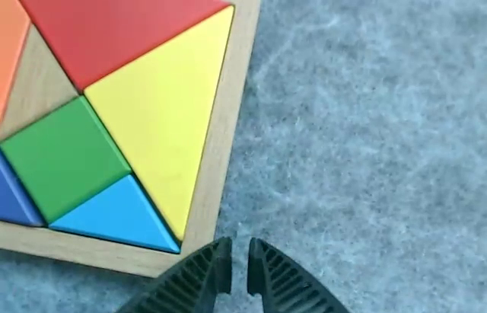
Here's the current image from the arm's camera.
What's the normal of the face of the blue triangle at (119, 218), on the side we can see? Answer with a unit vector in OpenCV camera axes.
x=0.04, y=-0.21, z=-0.98
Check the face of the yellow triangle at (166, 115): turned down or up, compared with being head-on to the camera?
up
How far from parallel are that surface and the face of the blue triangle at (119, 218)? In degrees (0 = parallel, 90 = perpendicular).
1°
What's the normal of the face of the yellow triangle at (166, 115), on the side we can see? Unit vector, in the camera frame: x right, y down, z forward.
x=0.05, y=-0.22, z=-0.97
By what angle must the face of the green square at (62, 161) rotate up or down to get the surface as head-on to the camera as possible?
turn it down by 12°
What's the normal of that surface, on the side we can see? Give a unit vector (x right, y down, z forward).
x=0.04, y=-0.20, z=-0.98
